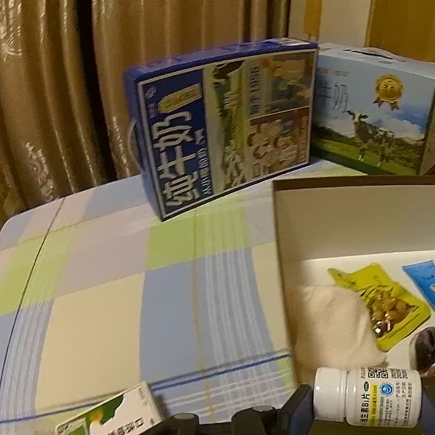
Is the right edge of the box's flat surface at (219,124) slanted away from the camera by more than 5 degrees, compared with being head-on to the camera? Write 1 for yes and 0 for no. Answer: 1
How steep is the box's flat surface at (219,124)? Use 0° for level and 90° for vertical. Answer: 89 degrees.
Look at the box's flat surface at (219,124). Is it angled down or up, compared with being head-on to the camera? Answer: Down.
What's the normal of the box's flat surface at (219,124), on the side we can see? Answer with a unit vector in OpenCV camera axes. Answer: (0.43, 0.47, -0.77)
